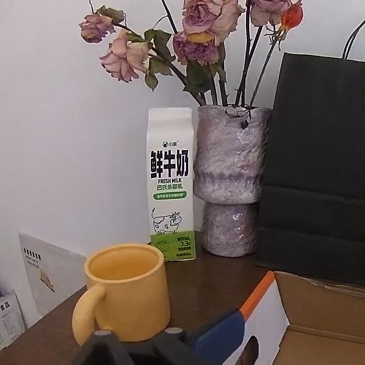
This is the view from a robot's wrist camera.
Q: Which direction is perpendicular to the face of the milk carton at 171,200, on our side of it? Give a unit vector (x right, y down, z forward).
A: (0.07, 0.19, -0.98)
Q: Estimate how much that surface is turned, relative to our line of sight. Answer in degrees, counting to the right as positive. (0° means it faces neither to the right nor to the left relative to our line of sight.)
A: 3
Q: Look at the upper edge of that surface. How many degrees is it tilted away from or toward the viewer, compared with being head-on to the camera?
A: Toward the viewer by 14 degrees.
